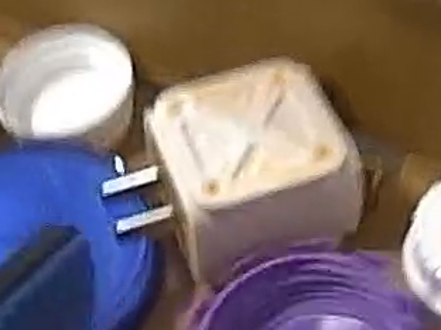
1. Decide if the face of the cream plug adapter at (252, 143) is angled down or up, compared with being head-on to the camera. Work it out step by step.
Normal (right, down, forward): x=-0.12, y=-0.62, z=-0.78
Result: up
